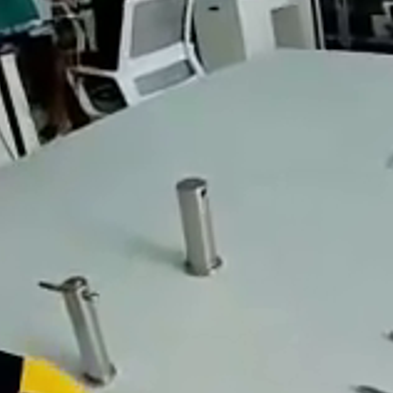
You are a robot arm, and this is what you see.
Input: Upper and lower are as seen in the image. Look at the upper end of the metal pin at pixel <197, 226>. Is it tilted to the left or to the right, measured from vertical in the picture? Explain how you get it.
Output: Ends: upper <189, 178>; lower <204, 275>
Result: left
